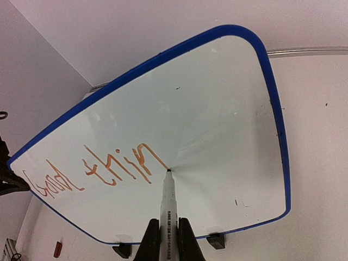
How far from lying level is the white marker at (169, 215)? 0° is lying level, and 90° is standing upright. 34°
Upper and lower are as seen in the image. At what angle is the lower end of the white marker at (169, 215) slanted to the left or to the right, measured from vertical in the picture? Left by 1°
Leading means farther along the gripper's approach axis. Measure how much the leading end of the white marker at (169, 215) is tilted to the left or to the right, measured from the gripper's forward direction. 0°
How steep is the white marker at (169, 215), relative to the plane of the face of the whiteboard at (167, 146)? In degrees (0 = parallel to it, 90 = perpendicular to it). 67°
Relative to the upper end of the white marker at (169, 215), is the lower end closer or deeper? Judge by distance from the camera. Closer
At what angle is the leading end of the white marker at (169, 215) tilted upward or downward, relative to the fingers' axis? Down by 14°
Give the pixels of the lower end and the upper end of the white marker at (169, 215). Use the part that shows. (168, 260) and (169, 169)
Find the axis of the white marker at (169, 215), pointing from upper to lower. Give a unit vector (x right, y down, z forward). (0.02, 0.21, -0.98)
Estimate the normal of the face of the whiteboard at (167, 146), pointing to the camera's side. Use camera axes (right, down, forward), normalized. (-0.08, 0.56, -0.83)
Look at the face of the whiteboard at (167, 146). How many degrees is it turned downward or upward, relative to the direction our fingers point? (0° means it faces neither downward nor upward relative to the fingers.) Down by 8°
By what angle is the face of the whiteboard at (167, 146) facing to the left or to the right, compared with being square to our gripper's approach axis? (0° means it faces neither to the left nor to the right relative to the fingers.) Left by 6°
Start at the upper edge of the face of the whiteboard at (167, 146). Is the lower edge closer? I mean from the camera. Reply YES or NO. NO
